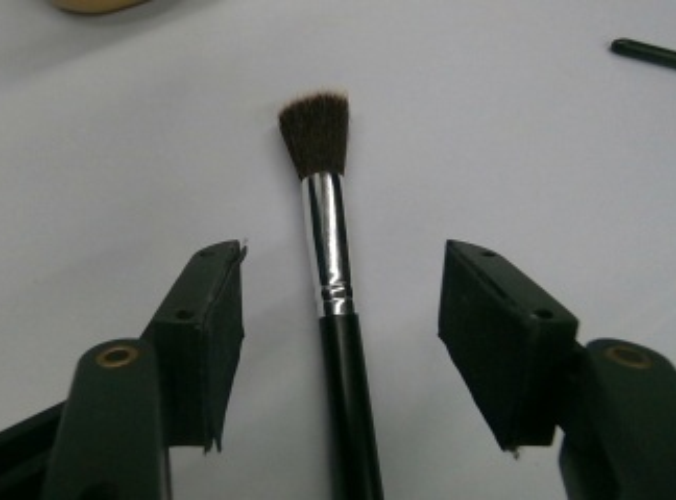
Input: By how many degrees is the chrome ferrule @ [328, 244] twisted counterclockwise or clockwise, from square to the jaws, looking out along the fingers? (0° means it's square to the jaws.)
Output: CCW by 6 deg
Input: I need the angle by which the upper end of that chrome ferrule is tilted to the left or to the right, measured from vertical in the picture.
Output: left by 7 deg
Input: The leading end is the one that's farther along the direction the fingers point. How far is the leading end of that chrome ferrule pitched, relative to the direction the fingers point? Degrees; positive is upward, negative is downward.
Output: 52
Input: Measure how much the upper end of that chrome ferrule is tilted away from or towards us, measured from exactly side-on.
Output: away by 21 deg
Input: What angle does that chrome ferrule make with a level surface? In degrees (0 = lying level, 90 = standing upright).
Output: 1 deg
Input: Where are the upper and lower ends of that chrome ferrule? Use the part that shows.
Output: [319, 173] and [336, 315]
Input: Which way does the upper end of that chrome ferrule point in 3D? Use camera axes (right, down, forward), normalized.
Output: [-0.12, -0.94, 0.33]
